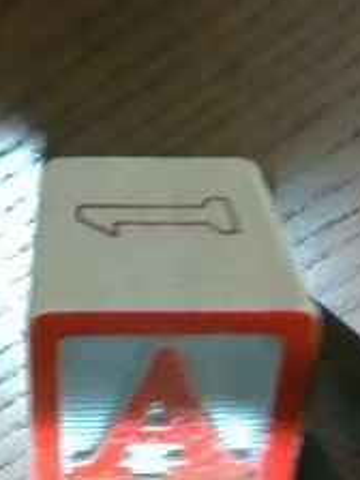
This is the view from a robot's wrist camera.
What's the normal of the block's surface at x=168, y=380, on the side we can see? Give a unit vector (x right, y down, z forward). (0.11, 0.53, -0.84)
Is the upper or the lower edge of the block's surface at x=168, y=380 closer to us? Upper
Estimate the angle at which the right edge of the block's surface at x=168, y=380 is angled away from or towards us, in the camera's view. 7 degrees away
